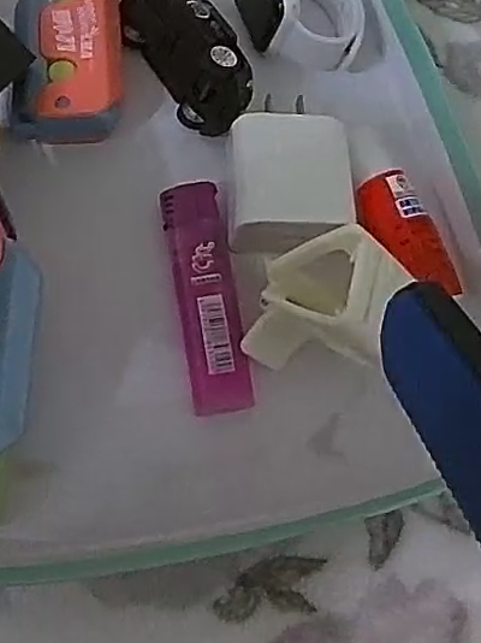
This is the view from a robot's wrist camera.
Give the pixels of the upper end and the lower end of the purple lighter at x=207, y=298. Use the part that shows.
x=186, y=182 and x=225, y=415
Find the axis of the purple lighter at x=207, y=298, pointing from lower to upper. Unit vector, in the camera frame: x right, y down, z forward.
x=-0.19, y=-0.95, z=0.24
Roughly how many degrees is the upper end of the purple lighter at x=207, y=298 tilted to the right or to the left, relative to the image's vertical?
10° left.
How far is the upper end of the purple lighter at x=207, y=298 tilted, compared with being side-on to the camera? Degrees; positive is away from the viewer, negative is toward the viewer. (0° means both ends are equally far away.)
16
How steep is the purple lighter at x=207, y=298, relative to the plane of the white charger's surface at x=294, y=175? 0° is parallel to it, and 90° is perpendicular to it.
0°.
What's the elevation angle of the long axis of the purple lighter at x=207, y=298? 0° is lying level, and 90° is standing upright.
1°.
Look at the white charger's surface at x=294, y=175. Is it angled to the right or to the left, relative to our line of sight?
Right.
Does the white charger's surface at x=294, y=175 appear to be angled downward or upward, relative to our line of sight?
Up.
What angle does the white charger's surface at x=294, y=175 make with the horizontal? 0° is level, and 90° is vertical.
1°.
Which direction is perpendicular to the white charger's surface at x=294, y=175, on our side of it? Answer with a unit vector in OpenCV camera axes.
x=0.16, y=-0.26, z=-0.95
